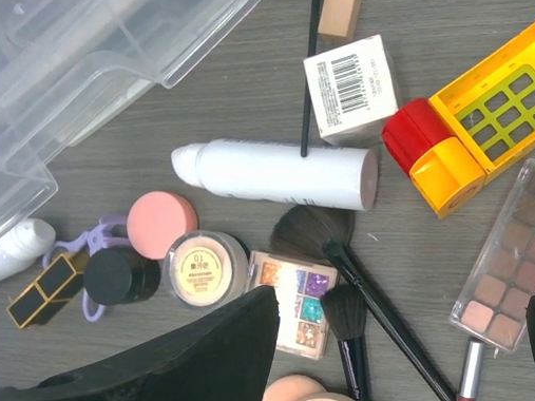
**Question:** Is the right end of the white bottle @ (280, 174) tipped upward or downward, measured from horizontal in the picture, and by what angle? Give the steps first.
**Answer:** Ends: right (376, 184); left (172, 164)
Result: Down by 6°.

